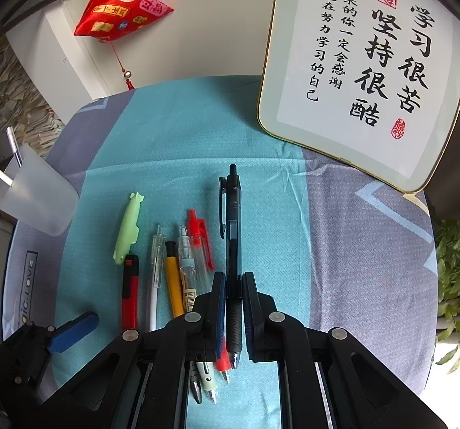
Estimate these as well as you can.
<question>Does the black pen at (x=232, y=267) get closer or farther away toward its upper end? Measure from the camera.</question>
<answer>farther away</answer>
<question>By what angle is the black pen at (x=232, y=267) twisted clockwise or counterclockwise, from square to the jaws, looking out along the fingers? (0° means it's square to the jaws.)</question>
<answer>counterclockwise by 2°</answer>
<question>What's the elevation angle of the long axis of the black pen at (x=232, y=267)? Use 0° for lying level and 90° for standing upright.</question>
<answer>4°</answer>
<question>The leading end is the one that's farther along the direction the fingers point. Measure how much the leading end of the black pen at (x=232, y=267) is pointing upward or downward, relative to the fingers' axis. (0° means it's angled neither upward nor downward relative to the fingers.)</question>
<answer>upward by 50°</answer>
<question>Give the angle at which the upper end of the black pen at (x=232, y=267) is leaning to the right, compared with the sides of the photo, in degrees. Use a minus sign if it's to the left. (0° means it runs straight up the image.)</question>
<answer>-2</answer>
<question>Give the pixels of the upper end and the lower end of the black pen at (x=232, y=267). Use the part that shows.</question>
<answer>(x=229, y=164) and (x=236, y=368)</answer>
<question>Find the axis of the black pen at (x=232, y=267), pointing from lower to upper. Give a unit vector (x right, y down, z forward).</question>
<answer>[-0.02, -0.88, 0.47]</answer>
